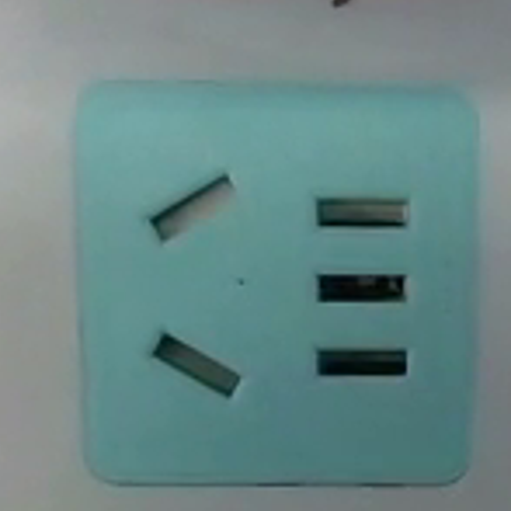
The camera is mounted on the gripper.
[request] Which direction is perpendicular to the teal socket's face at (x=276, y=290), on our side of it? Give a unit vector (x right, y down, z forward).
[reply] (-0.10, 0.05, -0.99)
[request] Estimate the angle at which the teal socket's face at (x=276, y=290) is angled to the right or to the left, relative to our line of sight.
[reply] 5 deg to the left
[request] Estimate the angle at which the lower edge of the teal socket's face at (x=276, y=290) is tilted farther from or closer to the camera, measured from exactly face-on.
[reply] 4 deg farther from the camera
